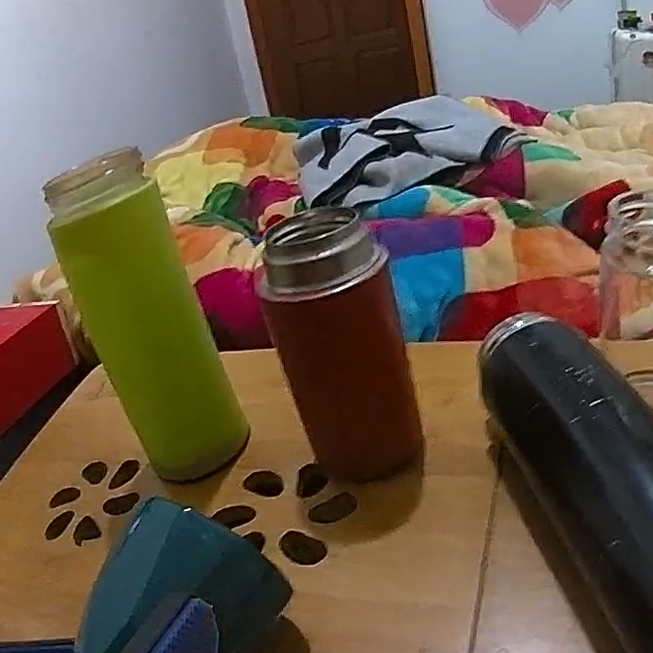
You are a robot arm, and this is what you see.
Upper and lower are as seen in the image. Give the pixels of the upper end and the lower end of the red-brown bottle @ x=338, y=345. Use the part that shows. x=304, y=212 and x=376, y=478
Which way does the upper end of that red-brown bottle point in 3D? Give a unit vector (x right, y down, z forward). [-0.24, -0.87, -0.42]
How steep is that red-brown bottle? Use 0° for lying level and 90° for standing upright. 88 degrees
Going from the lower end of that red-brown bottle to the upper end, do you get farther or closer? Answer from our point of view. closer
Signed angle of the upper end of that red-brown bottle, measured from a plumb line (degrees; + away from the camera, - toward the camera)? 2
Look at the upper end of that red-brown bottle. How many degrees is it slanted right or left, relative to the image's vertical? 15 degrees left
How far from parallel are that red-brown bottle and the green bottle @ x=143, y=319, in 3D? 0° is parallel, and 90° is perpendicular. 2 degrees
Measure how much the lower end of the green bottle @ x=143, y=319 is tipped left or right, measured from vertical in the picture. 22 degrees right
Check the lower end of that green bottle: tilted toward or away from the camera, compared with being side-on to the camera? away from the camera
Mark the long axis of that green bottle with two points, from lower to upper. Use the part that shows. x=212, y=472 and x=87, y=162
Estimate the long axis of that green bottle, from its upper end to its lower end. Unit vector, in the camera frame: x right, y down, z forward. [0.24, 0.86, 0.45]
